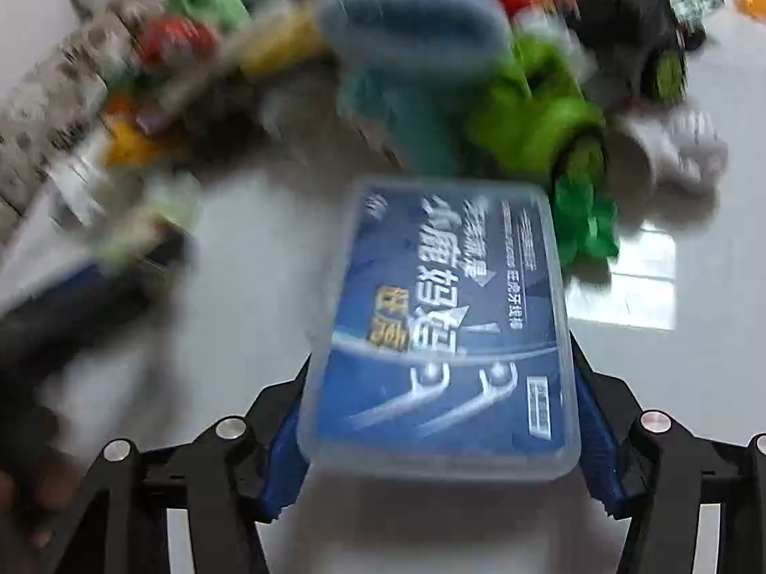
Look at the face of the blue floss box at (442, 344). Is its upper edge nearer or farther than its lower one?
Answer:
Farther
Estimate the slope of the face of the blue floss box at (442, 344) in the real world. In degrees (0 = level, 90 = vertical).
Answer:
14 degrees
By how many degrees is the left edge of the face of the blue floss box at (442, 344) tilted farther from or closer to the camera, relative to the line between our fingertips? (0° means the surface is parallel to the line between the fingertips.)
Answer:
3 degrees closer
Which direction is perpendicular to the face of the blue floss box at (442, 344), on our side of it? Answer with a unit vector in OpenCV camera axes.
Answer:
x=-0.07, y=-0.55, z=-0.83
